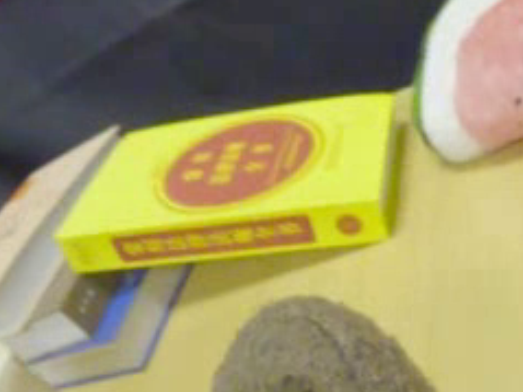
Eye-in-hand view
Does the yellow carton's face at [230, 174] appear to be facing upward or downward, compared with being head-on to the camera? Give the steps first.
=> Normal (right, down, forward): x=-0.29, y=-0.75, z=-0.59
Result: upward
